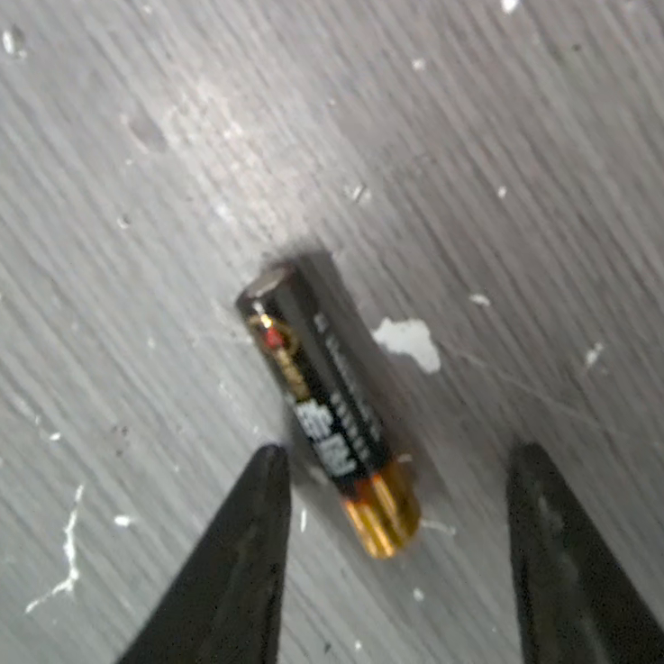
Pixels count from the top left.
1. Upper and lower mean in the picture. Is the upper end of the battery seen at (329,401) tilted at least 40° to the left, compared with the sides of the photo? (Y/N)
N
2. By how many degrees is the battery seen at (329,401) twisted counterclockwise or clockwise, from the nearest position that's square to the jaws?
CCW by 25°
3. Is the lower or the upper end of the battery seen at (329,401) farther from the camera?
Lower
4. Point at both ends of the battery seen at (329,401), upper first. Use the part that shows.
(266,271) and (401,549)
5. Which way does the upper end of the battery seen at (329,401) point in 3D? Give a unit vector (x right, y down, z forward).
(-0.44, -0.82, -0.37)
